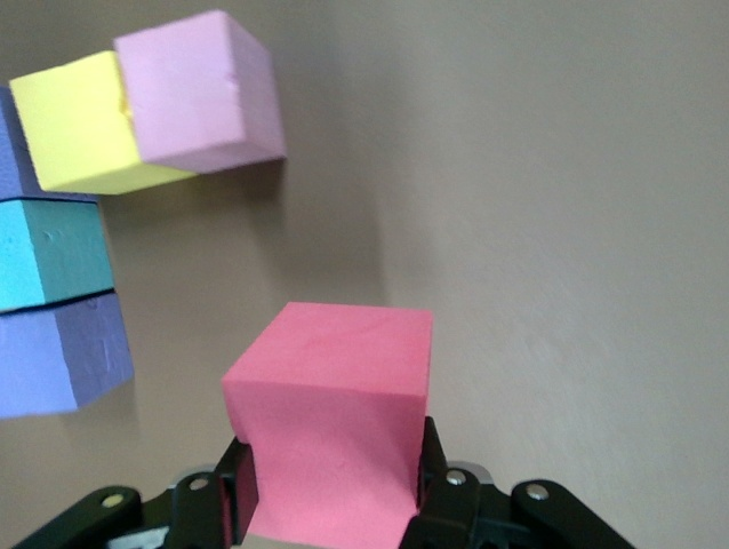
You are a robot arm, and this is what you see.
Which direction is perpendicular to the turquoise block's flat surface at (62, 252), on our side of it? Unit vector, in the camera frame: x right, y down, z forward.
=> (0.98, -0.14, -0.12)
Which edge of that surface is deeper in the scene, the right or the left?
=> the right edge
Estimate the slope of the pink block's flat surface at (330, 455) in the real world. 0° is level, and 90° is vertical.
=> 10 degrees
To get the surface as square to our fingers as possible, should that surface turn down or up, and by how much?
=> turn it up by 11 degrees
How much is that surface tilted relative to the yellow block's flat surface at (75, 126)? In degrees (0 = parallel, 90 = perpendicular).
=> 11 degrees
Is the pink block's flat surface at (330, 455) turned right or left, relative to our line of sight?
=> left
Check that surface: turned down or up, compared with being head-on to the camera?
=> down
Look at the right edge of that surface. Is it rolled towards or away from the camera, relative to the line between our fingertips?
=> towards the camera
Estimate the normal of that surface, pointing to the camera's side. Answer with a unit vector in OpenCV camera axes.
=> (-0.15, 0.30, -0.94)
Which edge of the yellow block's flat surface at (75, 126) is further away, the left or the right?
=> the left edge
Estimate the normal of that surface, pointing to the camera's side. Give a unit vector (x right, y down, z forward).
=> (-0.15, 0.12, -0.98)
